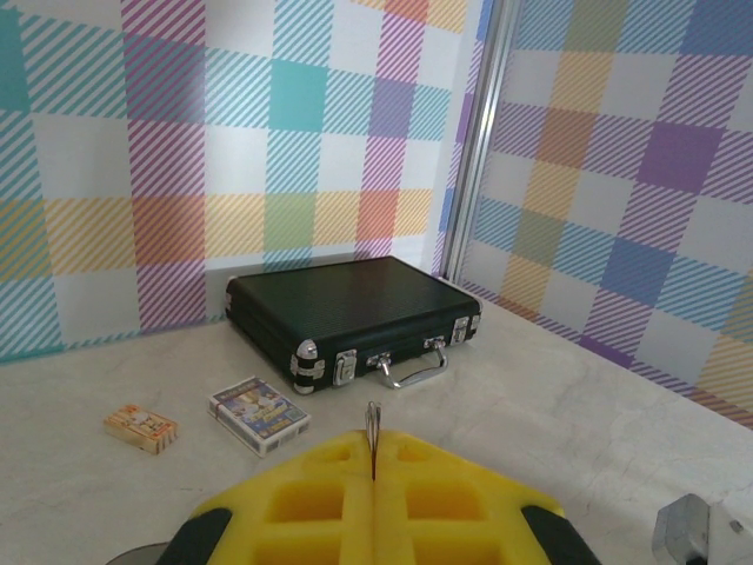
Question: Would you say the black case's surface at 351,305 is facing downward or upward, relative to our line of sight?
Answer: up

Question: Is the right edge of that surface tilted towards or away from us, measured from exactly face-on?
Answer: away

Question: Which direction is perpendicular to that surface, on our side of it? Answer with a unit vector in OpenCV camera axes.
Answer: (0.15, -0.92, -0.37)

